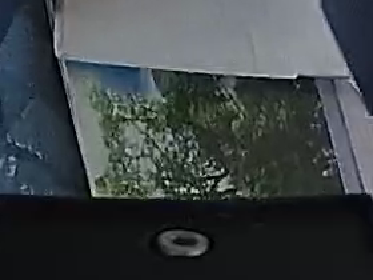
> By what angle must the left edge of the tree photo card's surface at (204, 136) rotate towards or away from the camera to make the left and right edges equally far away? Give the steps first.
Normal (right, down, forward): [0.40, -0.12, -0.91]
Result: turn it 25 degrees away from the camera
